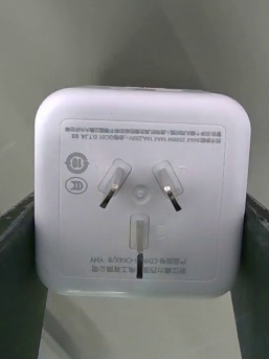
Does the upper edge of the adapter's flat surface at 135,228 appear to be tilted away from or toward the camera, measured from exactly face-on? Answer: toward
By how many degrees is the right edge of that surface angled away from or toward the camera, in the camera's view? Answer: toward by 1°
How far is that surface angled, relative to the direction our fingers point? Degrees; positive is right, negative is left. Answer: 1
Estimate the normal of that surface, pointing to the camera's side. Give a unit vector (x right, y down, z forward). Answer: [-0.02, 0.20, -0.98]
